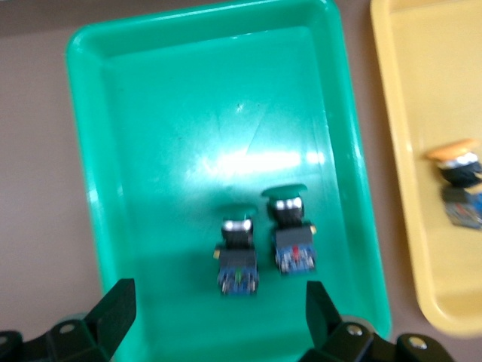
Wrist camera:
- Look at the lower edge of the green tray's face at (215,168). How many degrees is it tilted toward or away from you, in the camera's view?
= Toward me by 3 degrees
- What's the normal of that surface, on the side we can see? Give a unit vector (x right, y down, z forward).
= (-0.01, -0.01, -1.00)
